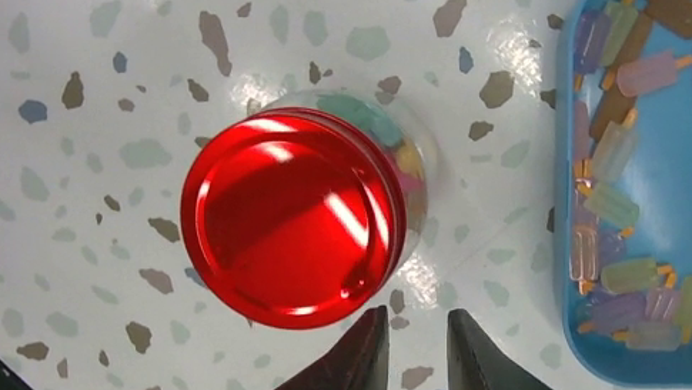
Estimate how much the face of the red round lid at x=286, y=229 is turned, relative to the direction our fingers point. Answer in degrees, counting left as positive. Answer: 8
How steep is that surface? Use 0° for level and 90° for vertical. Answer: 2 deg
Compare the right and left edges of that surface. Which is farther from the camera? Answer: Left
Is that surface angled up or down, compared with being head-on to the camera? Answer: Down
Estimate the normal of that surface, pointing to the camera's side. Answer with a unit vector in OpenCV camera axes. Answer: x=-0.24, y=0.19, z=-0.95
